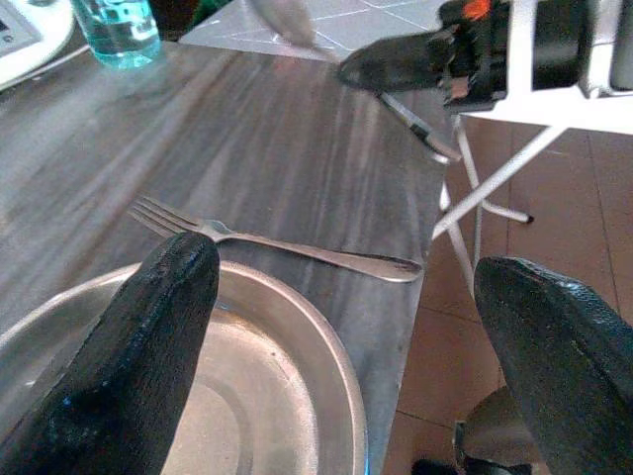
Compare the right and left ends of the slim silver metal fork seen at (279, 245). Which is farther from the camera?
Left
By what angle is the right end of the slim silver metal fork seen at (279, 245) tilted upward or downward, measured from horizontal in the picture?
Down by 13°
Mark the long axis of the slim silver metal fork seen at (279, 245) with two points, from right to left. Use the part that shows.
(420, 276) and (128, 211)
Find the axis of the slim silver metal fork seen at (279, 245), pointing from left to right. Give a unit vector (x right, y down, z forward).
[0.96, 0.21, -0.20]
